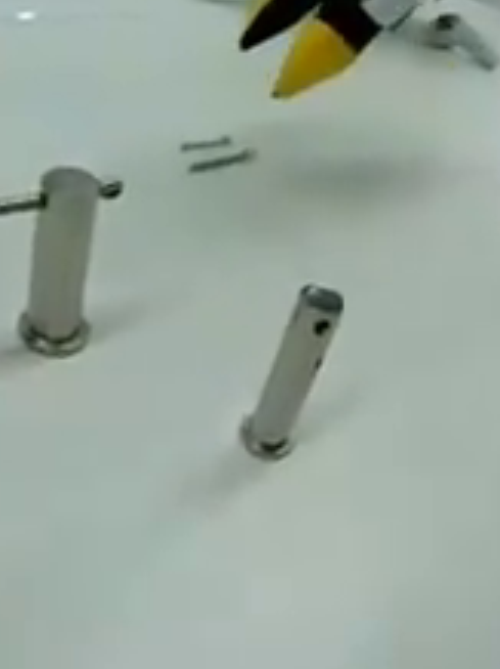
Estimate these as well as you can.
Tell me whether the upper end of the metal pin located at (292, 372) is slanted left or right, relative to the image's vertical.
right
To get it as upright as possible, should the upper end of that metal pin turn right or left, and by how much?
0 deg
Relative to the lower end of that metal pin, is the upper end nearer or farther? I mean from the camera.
nearer
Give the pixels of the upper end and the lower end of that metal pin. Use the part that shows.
(326, 288) and (258, 456)
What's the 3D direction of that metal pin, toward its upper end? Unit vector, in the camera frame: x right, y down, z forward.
(0.24, -0.73, -0.64)
